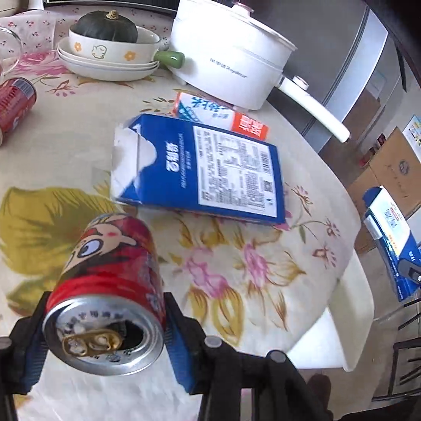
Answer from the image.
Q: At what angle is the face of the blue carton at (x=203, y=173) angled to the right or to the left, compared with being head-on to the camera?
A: Right by 27 deg
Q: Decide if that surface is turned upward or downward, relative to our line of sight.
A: Up
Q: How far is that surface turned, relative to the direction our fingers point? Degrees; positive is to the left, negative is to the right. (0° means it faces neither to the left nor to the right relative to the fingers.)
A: -1
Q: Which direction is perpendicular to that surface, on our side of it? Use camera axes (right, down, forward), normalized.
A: x=0.45, y=-0.21, z=-0.86
